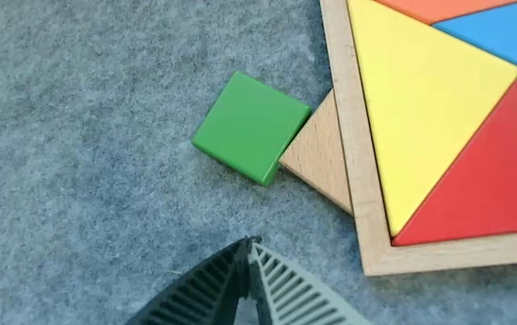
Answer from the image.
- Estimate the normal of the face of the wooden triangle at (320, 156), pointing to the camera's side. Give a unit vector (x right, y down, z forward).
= (-0.21, -0.25, -0.95)
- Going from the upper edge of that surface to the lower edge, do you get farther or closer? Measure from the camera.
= Closer
